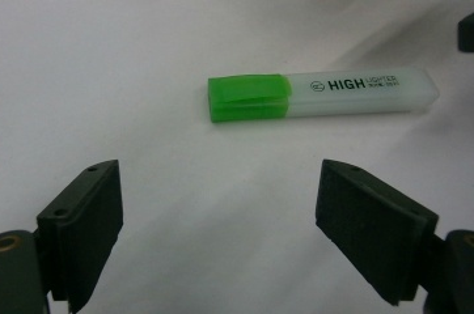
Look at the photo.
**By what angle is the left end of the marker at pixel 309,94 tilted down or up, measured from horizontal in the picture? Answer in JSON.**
{"direction": "down", "degrees": 3}

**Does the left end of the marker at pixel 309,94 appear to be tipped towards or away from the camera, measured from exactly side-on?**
towards

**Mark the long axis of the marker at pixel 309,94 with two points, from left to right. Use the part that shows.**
209,99 and 438,88

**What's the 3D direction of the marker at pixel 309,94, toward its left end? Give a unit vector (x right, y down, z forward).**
[-0.98, 0.06, -0.18]

